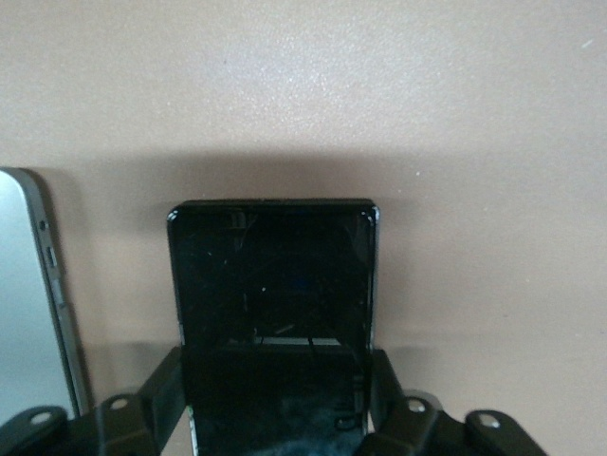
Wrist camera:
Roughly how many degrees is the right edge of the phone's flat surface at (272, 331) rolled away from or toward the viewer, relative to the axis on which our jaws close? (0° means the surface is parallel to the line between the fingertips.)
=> Toward by 2 degrees.
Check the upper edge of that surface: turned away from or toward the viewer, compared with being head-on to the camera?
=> Toward.
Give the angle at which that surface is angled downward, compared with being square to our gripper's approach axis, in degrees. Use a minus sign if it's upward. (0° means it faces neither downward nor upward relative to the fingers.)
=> 6
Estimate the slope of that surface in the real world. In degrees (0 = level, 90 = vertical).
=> 1 degree.
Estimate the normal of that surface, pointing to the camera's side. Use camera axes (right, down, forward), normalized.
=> (-0.03, 0.21, -0.98)
